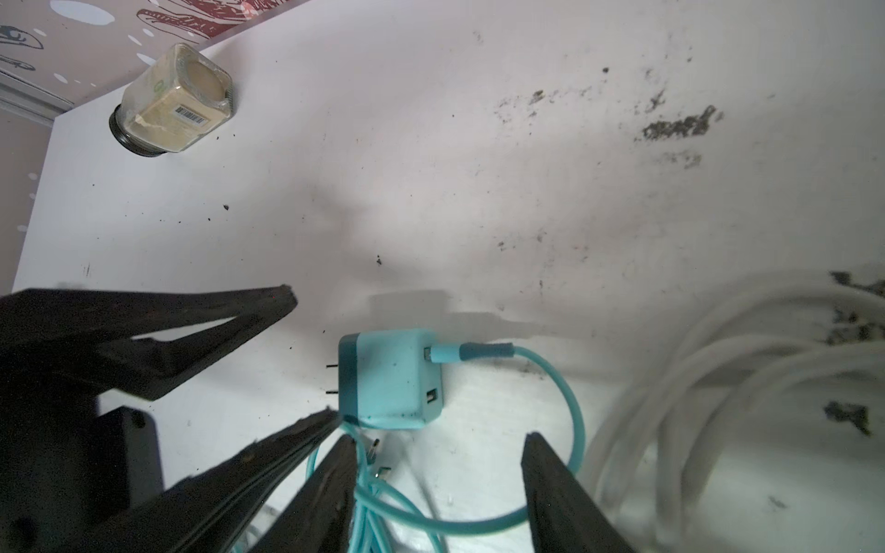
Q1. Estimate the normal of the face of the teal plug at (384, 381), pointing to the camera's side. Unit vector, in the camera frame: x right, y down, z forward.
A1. [-0.36, -0.15, -0.92]

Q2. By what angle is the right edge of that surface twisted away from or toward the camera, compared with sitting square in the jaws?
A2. 22° toward.

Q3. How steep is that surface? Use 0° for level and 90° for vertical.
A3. 3°.

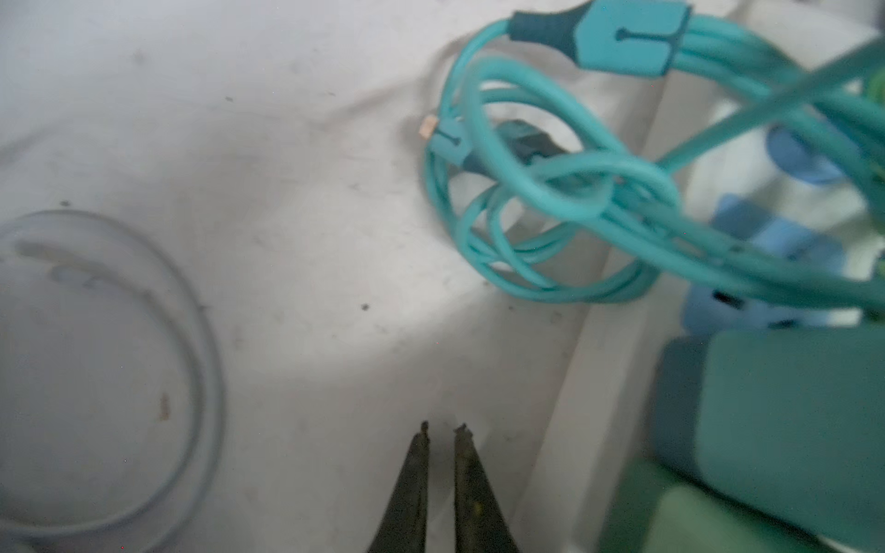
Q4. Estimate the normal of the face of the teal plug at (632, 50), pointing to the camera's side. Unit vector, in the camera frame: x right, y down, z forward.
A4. [-0.47, 0.41, -0.78]

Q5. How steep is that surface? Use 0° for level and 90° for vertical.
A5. 41°.

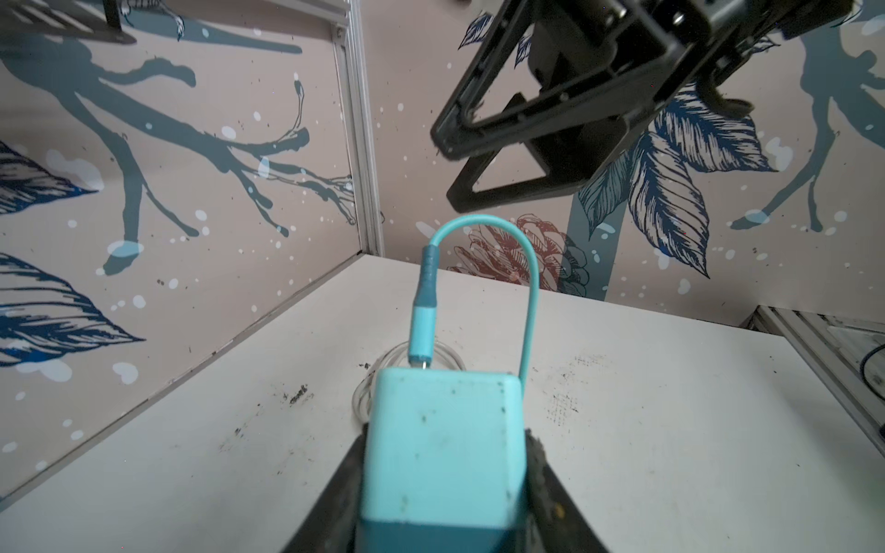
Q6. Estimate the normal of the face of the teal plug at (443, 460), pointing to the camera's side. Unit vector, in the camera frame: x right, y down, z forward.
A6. [0.00, -0.39, -0.92]

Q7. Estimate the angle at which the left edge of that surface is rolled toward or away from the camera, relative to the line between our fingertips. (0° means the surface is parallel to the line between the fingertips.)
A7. 1° away.

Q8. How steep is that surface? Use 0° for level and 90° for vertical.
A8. 39°.

